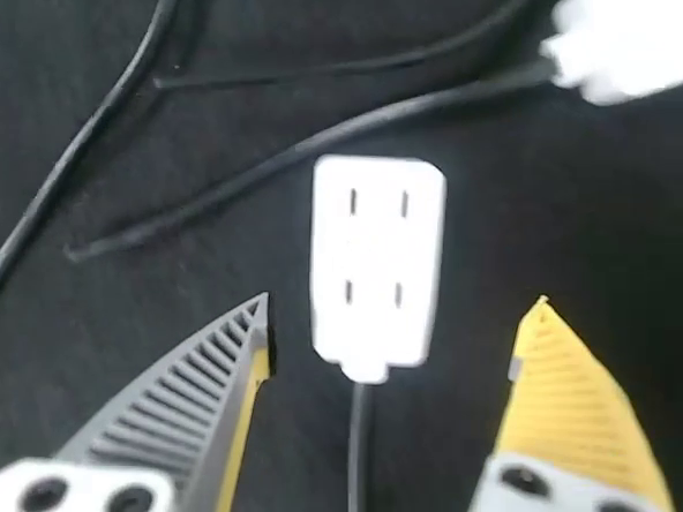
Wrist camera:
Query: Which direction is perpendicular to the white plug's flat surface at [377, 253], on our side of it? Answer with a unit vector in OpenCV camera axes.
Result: x=0.04, y=0.21, z=-0.98
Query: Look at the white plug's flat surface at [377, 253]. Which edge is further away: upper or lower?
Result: Lower
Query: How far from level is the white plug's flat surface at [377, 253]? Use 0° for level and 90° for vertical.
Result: 4 degrees
